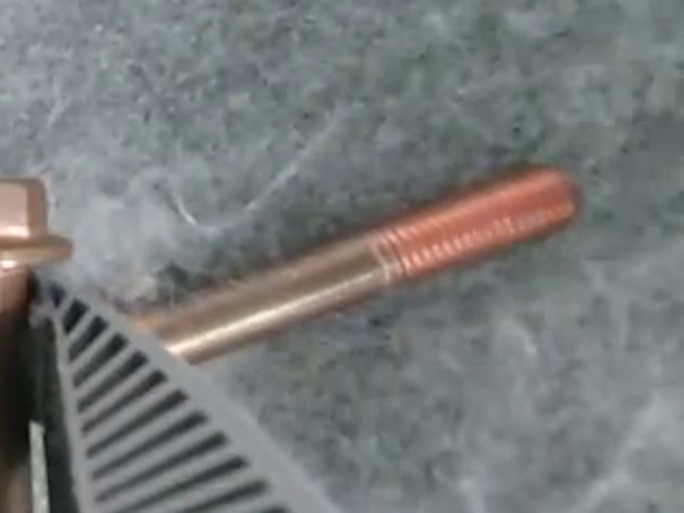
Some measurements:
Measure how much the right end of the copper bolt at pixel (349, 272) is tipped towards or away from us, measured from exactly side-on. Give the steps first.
Ends: right (575, 186); left (149, 348)
Axis, left to right (right, down, forward): (0.88, -0.37, 0.30)
Result: 18 degrees away
